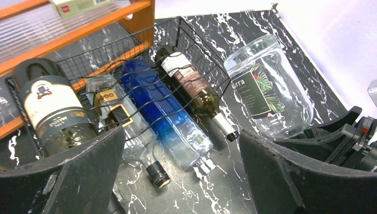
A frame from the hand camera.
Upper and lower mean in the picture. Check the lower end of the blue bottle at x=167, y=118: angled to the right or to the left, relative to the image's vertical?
right
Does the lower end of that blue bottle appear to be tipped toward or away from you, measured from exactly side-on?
toward
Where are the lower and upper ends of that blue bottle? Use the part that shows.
x=208, y=172 and x=126, y=62
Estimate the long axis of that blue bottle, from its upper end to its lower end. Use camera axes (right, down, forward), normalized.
[0.60, 0.75, -0.27]
